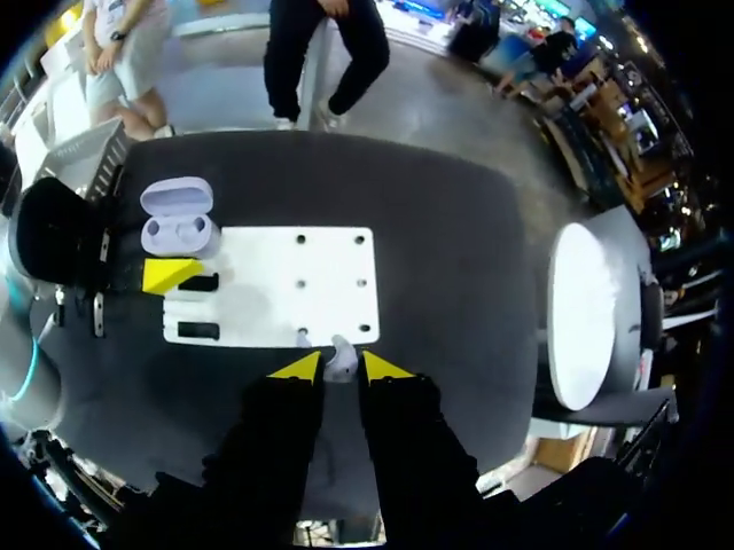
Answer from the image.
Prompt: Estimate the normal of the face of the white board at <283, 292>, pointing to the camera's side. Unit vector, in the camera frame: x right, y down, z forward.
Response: (0.26, -0.16, -0.95)

